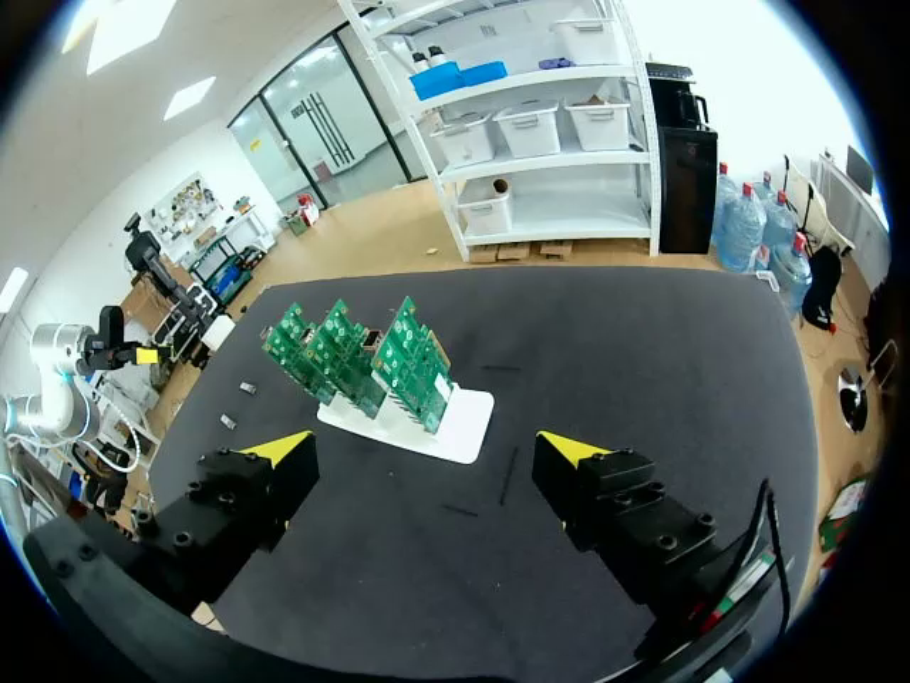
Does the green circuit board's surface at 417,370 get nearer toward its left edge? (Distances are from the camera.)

yes

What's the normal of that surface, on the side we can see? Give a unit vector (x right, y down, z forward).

x=0.90, y=0.06, z=-0.43

